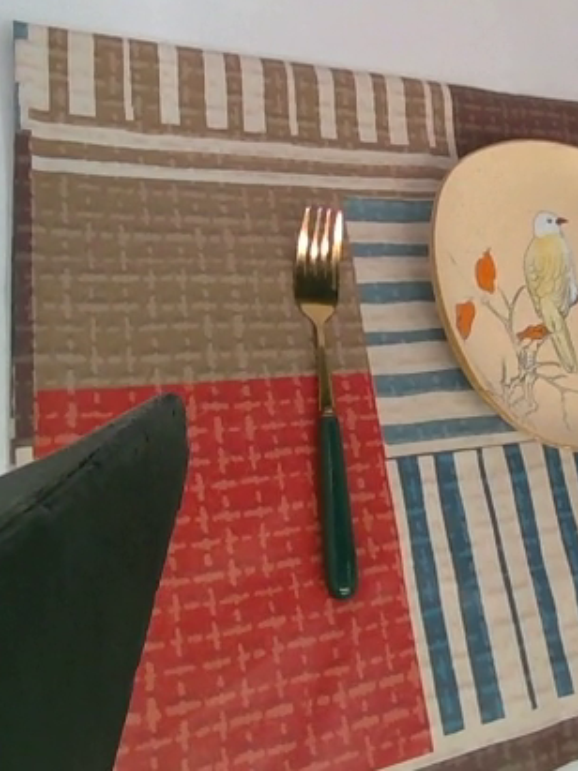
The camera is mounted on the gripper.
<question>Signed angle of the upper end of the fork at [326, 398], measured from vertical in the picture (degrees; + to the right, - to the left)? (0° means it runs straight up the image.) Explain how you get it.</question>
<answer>Ends: upper [310, 207]; lower [342, 598]
Result: -5</answer>
